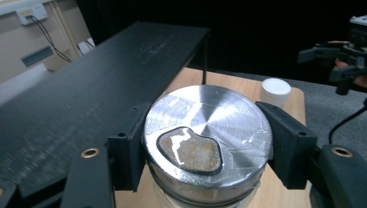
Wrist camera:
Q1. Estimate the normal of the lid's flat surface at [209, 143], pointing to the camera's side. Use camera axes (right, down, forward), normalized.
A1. [-0.02, -0.66, -0.75]

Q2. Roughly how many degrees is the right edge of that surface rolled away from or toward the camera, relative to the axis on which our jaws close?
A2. 1 deg toward.

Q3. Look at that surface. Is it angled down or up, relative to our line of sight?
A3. Up.

